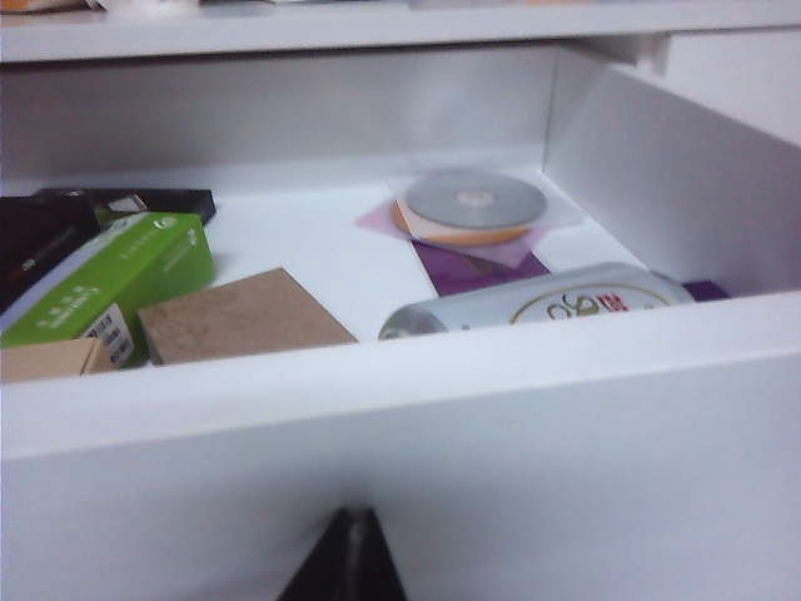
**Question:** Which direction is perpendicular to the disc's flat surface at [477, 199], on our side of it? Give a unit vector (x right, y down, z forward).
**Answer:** [0.00, -0.84, -0.55]

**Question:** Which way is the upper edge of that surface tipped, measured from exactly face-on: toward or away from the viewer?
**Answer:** Away from the viewer.

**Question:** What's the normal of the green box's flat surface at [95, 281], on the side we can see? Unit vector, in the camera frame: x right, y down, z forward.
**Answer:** [0.04, -0.85, -0.53]

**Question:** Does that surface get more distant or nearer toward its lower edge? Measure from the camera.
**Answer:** Nearer.

